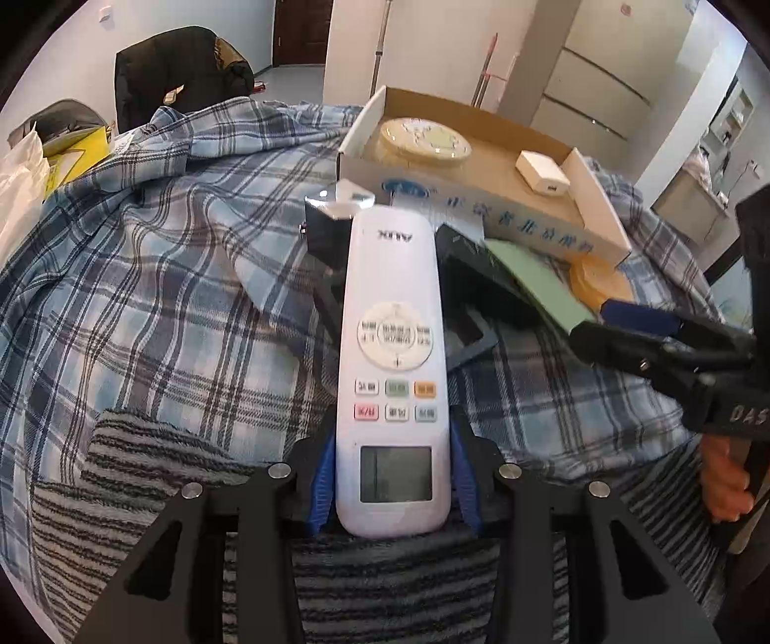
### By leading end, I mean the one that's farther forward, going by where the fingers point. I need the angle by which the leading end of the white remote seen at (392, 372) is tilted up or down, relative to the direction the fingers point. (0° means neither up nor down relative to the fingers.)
51° up.

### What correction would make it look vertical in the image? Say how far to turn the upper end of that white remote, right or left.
Turn it 1° left.

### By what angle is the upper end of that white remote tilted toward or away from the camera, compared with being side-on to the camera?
24° away.

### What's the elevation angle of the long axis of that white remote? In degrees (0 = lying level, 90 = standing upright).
5°.

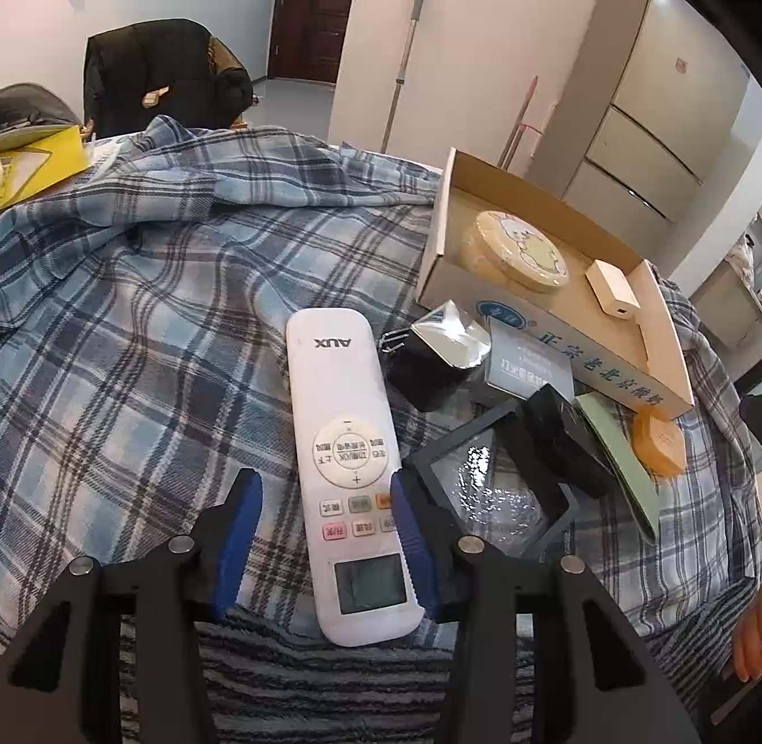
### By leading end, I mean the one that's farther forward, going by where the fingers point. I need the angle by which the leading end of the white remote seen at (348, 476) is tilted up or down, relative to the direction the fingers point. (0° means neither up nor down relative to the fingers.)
47° up.

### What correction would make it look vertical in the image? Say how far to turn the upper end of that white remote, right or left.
Turn it 7° right.

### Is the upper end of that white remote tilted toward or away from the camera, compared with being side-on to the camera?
Away.

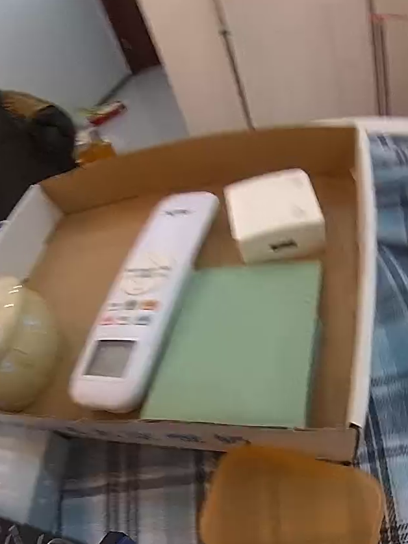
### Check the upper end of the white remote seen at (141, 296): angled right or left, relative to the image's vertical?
Right.

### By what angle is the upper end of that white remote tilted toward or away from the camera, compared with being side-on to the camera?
36° away.

